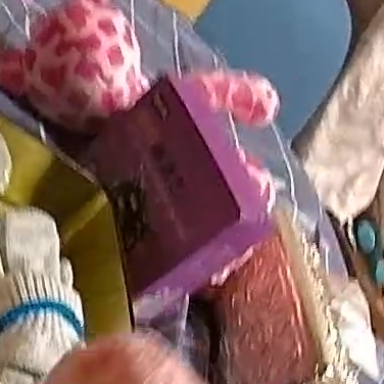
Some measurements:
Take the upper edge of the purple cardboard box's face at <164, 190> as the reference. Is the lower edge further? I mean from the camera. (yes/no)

No.

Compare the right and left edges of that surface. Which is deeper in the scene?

Left.

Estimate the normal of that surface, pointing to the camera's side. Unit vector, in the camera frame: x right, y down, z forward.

(-0.47, -0.15, -0.87)

